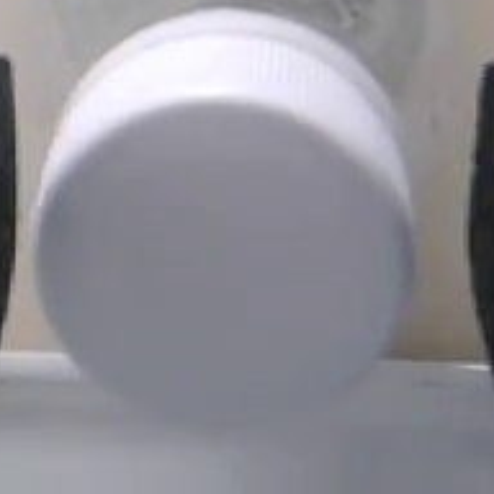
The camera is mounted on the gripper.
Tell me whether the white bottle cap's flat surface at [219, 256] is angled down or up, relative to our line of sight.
down
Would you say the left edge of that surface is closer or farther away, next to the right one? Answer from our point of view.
farther away
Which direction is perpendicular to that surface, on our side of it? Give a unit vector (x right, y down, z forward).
x=-0.20, y=0.41, z=-0.89
